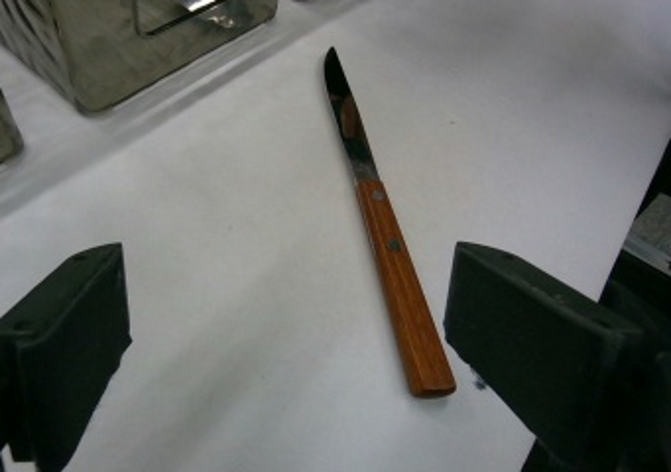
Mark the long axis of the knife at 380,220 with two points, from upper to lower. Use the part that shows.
325,50 and 435,396
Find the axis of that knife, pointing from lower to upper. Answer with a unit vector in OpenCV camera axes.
(-0.20, -0.83, 0.53)
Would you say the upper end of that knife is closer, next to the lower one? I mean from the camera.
no
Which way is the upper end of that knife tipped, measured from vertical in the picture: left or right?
left
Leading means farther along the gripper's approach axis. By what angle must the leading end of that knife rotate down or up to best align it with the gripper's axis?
turn it down by 39 deg
